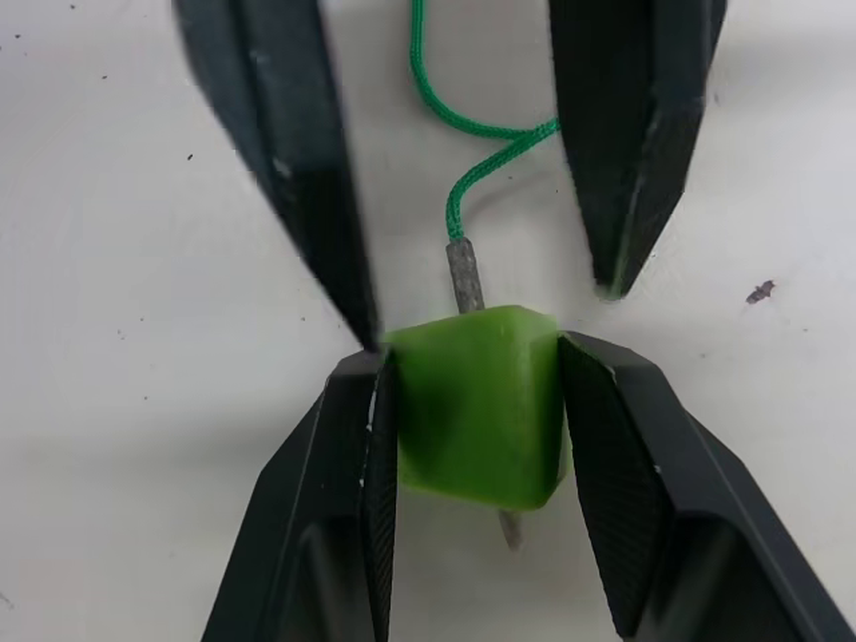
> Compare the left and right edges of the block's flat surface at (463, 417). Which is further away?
The left edge
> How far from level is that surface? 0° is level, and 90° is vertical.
41 deg
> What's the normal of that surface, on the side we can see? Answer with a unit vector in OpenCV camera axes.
x=-0.66, y=-0.03, z=-0.75
